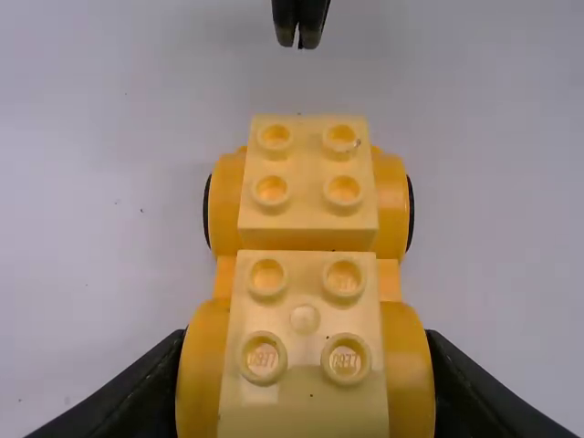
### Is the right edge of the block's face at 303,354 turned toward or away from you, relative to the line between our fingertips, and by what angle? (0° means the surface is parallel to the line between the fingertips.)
toward by 1 degree

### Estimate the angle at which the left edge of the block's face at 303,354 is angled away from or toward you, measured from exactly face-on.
0 degrees

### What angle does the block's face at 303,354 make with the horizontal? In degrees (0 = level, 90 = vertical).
2 degrees

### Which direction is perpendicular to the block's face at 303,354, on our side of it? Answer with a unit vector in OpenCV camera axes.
(-0.03, -0.46, -0.89)

